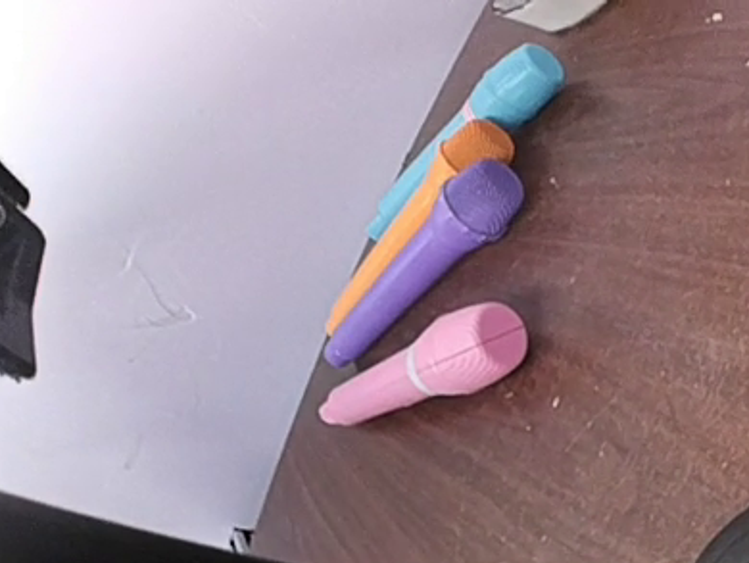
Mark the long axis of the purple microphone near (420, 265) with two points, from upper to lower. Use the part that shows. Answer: (512, 170) and (331, 364)
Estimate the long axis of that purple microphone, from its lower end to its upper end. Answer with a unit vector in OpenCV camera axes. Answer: (0.44, -0.52, -0.73)
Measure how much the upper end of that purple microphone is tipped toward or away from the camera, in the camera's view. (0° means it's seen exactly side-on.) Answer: 46° toward the camera
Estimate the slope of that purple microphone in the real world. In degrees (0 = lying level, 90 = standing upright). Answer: 5°
